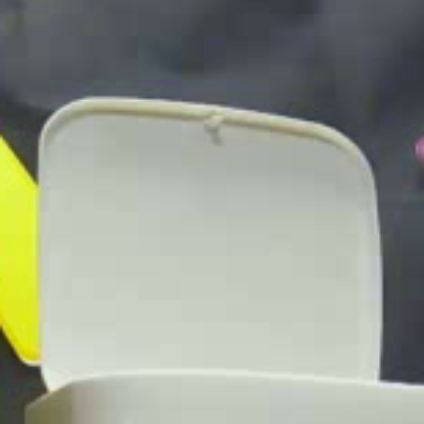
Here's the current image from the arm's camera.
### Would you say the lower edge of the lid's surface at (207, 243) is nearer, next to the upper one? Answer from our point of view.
yes

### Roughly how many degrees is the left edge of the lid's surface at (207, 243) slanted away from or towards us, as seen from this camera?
towards by 14°

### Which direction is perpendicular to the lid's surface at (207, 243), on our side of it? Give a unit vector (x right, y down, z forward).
x=0.24, y=-0.28, z=-0.93

